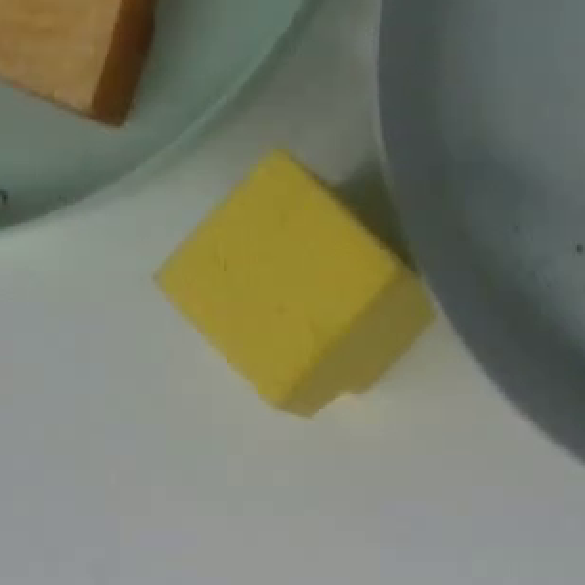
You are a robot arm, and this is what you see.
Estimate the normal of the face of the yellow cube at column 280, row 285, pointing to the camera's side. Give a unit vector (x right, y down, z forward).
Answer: [-0.34, -0.15, -0.93]
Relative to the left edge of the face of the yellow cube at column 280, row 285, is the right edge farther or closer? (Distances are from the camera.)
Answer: closer
